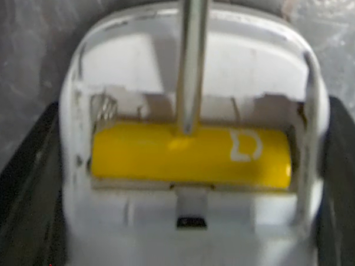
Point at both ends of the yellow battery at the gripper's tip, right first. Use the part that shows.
column 291, row 162 and column 91, row 149
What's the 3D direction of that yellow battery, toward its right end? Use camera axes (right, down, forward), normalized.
[1.00, 0.06, 0.06]
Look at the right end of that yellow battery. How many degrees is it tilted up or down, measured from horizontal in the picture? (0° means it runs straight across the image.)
4 degrees down
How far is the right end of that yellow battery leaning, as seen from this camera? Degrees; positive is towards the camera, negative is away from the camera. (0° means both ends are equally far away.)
-5
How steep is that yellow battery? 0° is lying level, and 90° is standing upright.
0 degrees
